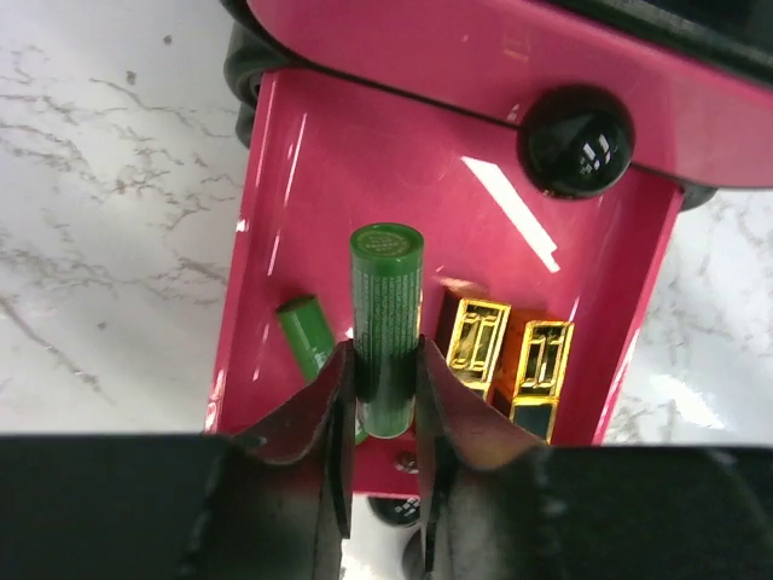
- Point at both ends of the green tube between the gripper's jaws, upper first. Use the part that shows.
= <384, 224> and <387, 438>
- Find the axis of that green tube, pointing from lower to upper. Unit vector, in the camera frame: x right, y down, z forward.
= (-0.01, -0.84, -0.54)
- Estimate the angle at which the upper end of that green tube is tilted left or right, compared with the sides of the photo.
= 1 degree left
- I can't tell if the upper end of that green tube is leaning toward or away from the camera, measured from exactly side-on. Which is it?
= Toward
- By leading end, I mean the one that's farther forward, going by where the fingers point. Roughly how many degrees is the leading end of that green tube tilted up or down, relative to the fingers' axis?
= 73 degrees up
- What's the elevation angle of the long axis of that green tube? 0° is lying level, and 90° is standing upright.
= 32 degrees
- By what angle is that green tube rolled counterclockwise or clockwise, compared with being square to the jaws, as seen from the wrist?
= 0 degrees
